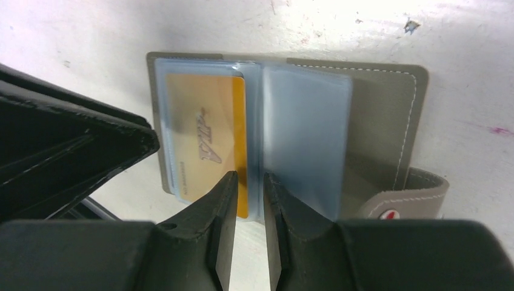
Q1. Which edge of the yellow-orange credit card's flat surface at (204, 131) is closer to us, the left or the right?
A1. the right edge

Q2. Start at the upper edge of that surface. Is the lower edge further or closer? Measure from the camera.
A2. further

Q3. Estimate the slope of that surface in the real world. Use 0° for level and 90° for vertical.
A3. 1 degree

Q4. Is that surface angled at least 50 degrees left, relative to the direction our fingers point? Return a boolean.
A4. false

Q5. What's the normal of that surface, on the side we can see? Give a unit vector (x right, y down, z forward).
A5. x=-0.46, y=0.32, z=-0.83

